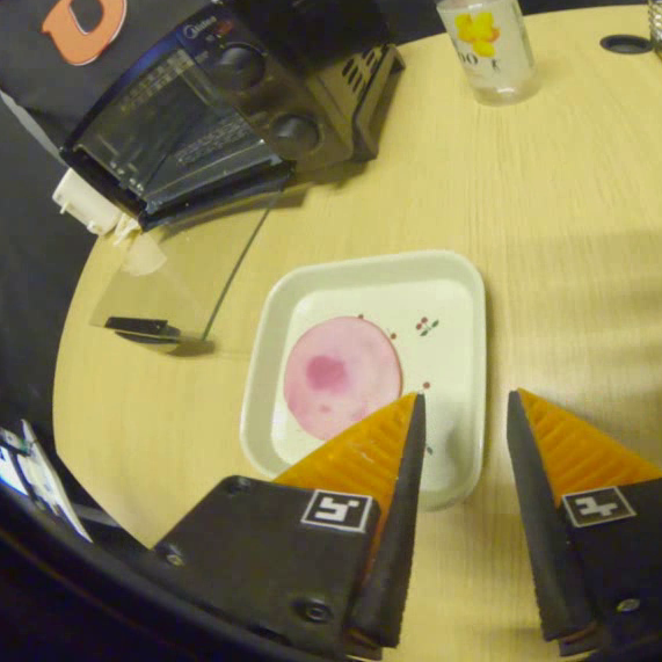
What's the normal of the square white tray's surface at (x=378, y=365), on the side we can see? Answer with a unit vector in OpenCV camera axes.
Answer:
[-0.56, -0.31, -0.77]
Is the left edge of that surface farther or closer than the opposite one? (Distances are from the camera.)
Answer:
Farther
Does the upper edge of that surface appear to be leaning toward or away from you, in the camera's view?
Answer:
Away from me
